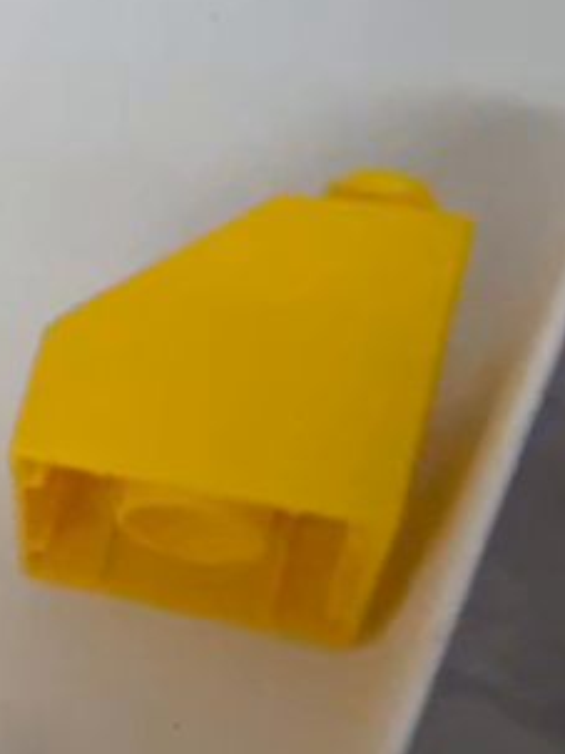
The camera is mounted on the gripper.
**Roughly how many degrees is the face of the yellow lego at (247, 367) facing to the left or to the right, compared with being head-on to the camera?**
Left by 3°.

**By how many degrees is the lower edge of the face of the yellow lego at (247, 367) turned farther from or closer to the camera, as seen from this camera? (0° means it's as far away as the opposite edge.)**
Closer by 27°.

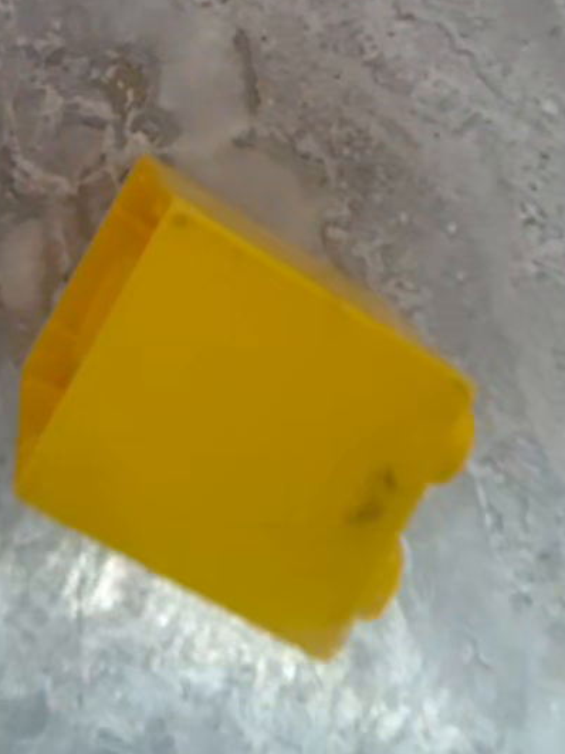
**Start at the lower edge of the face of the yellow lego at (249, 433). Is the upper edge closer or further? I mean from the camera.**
Closer.

